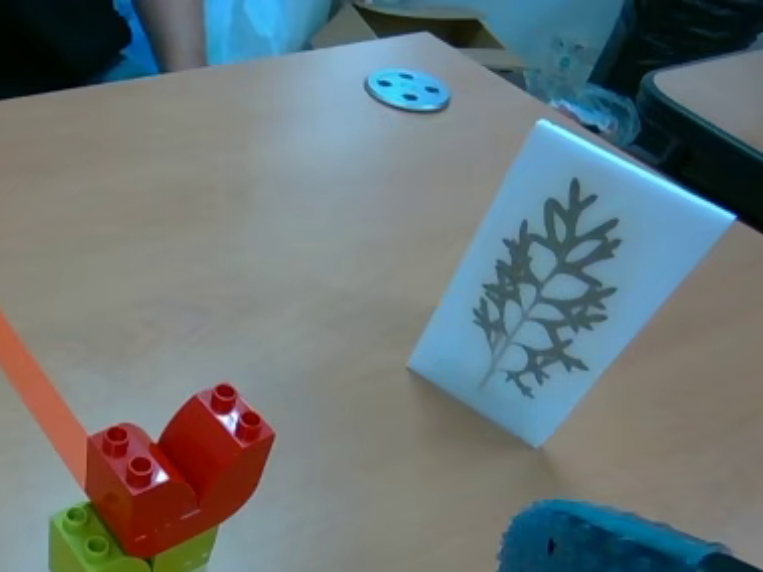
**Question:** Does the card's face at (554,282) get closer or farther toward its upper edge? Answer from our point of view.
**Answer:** closer

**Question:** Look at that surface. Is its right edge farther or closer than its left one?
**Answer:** closer

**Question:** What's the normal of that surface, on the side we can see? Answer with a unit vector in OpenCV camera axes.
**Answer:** [-0.48, 0.35, -0.80]

